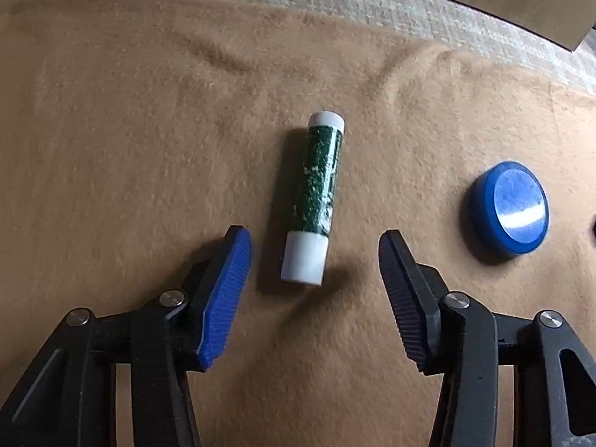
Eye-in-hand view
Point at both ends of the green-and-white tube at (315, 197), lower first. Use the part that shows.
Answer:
(300, 283) and (329, 111)
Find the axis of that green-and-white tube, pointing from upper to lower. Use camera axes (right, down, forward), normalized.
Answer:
(-0.18, 0.96, -0.20)
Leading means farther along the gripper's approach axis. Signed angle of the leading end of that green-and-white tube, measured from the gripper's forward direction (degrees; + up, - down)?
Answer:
50
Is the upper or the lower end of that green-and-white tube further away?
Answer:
The upper end.
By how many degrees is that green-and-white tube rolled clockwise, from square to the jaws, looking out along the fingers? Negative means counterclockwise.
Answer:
12
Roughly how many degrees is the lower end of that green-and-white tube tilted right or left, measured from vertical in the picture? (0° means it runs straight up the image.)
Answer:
10° left.
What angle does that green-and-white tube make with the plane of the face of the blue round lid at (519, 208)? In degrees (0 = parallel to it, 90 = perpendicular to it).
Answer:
2°.
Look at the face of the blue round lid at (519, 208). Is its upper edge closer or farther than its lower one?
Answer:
Farther.
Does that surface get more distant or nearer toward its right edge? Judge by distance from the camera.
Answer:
More distant.
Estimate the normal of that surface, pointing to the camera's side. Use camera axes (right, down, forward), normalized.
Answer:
(0.12, -0.20, -0.97)
